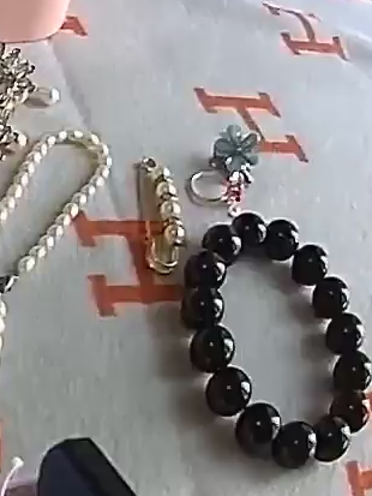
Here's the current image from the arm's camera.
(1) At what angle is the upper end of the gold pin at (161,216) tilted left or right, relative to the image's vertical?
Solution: Left by 7°
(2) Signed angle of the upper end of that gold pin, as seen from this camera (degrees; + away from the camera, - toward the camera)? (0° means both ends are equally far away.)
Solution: 40
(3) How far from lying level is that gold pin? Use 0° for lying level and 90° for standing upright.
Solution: 1°
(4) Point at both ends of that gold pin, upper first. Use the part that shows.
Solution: (153,156) and (168,275)
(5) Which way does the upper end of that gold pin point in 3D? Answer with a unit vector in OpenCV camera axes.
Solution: x=-0.12, y=-0.79, z=0.60
